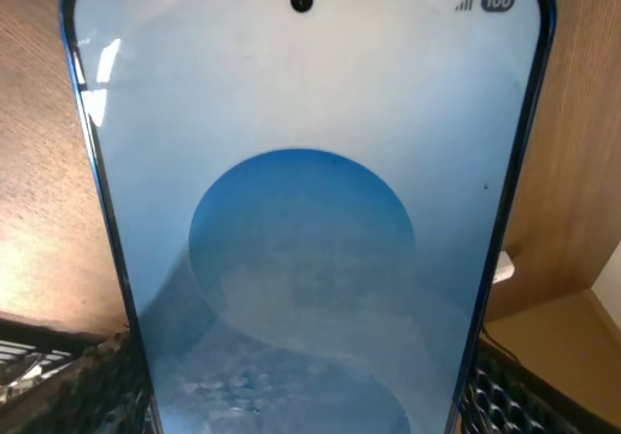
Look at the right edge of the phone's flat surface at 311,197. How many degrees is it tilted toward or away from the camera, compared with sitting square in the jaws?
2 degrees toward the camera.
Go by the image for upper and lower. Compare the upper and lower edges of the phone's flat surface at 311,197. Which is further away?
The lower edge.
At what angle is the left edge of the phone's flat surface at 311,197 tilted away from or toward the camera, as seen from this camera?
2 degrees away from the camera.
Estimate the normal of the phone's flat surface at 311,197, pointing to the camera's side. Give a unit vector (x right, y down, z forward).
[-0.04, 0.39, -0.92]
